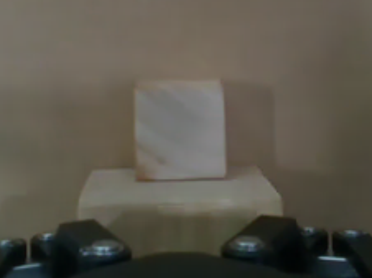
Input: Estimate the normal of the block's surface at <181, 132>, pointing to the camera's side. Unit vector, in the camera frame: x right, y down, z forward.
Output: (-0.02, 0.04, -1.00)
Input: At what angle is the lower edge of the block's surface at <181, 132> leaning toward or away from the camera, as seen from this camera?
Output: Away from the camera by 2 deg
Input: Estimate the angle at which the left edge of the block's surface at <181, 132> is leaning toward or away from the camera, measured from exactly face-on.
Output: Away from the camera by 1 deg
